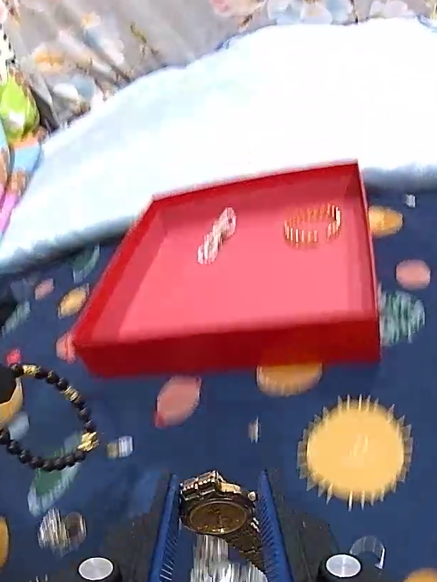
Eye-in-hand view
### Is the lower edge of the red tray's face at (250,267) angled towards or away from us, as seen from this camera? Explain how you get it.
Normal (right, down, forward): (-0.31, -0.73, -0.60)
Result: Towards us.

